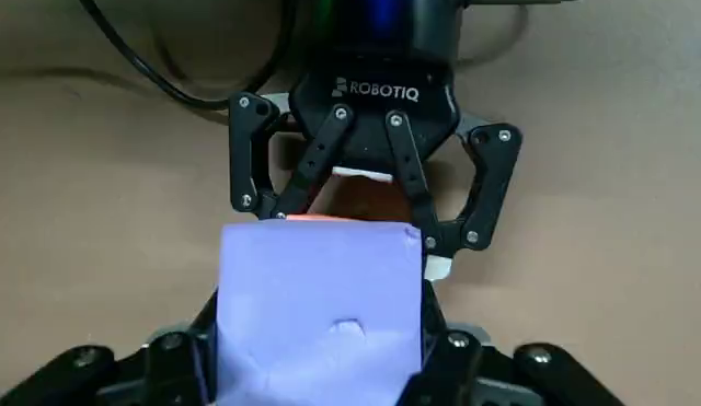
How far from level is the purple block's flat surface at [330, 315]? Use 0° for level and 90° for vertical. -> 9 degrees.
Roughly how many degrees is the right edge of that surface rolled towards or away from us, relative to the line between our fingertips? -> Away by 1 degree.
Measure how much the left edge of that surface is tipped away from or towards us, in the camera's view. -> Away by 2 degrees.
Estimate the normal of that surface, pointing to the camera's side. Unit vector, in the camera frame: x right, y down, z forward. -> x=0.00, y=-0.11, z=-0.99
